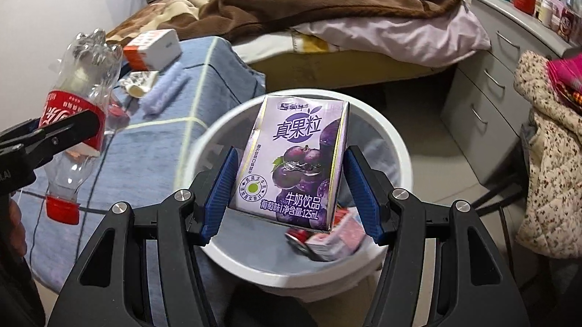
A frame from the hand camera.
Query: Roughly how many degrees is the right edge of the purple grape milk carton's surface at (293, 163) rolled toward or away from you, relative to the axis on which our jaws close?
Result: toward me by 12 deg
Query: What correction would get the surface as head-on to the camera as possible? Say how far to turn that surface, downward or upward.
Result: turn it downward by 22 deg
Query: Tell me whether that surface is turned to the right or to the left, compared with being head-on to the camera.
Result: to the left
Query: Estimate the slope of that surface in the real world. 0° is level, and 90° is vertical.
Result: 12 deg
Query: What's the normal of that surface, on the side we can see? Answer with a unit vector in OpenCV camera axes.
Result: (-0.19, -0.36, -0.91)
